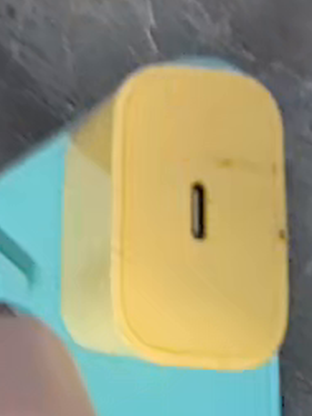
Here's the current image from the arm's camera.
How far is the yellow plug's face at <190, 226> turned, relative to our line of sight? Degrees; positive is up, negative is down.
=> 6
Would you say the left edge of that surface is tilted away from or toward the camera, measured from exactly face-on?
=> toward
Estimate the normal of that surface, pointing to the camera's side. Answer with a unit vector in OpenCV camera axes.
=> [0.30, -0.11, -0.95]
